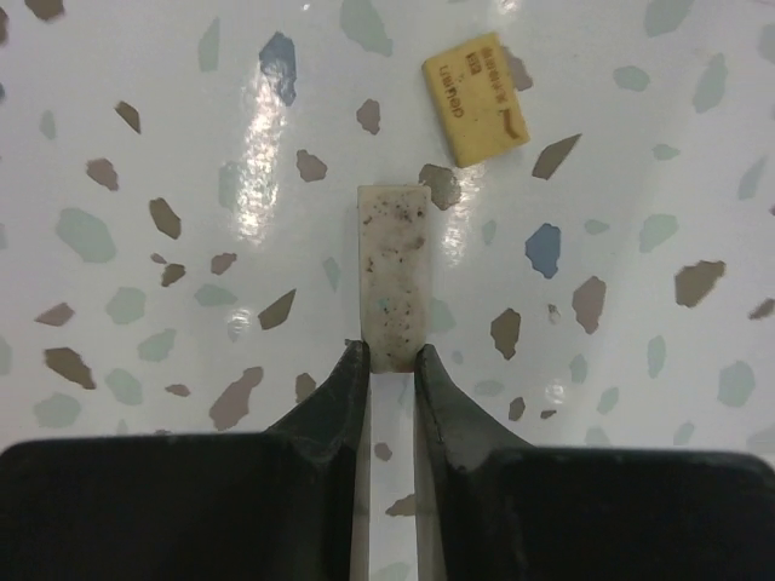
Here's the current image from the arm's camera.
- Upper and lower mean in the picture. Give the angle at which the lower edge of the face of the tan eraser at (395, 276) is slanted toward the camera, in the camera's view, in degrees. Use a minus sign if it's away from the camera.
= 4
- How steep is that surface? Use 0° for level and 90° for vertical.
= 19°
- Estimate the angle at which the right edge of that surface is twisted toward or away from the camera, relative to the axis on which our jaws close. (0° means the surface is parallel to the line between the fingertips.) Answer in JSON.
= {"direction": "toward", "degrees": 2}
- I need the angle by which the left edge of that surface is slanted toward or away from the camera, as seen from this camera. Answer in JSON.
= {"direction": "away", "degrees": 2}
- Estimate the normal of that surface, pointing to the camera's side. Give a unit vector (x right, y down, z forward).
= x=-0.05, y=-0.04, z=-1.00
